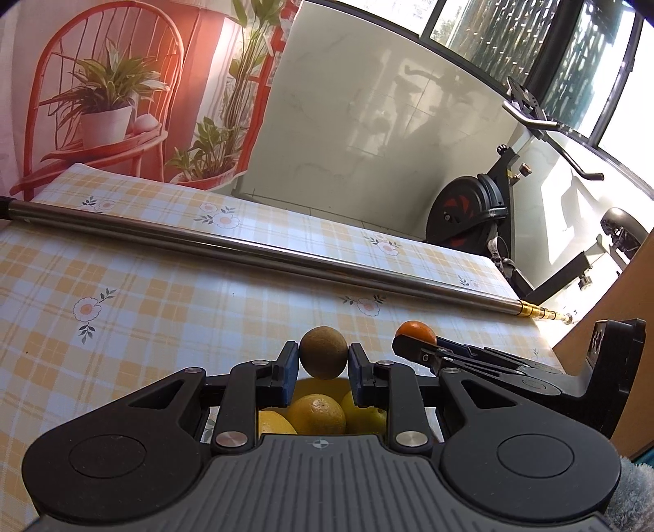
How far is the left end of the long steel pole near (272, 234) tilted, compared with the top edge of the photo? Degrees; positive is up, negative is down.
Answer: 12
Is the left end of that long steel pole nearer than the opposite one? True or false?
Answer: True.
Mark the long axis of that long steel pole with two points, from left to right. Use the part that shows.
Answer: (13, 186) and (533, 300)
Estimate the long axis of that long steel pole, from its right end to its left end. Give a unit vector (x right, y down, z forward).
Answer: x=-0.94, y=-0.20, z=-0.28
